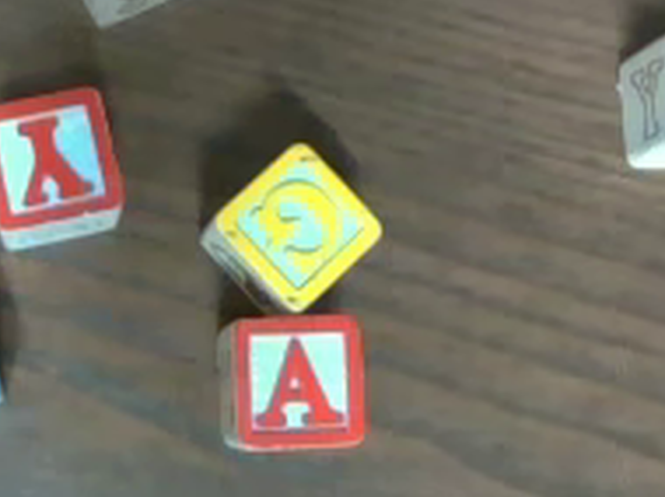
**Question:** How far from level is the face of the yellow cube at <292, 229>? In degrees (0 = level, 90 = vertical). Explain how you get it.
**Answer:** Normal (right, down, forward): x=0.21, y=-0.13, z=-0.97
Up: x=0.23, y=-0.15, z=-0.96
Result: 1 deg

